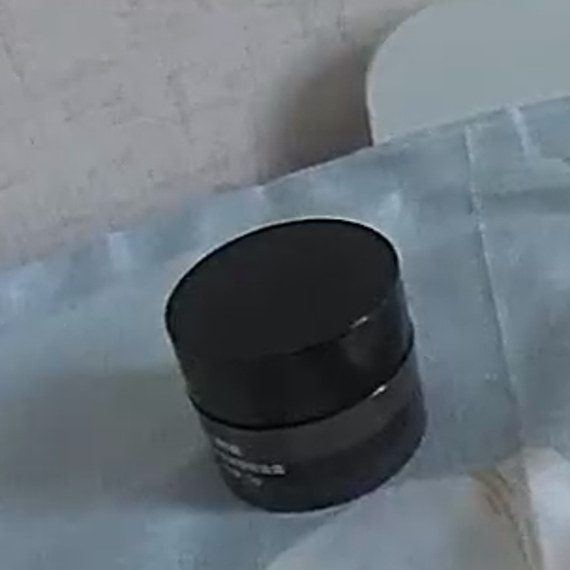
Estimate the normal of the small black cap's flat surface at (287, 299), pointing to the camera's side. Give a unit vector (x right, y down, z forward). x=-0.20, y=-0.77, z=-0.60
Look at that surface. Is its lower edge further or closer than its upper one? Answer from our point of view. Closer.
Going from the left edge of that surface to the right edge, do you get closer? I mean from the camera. Yes.
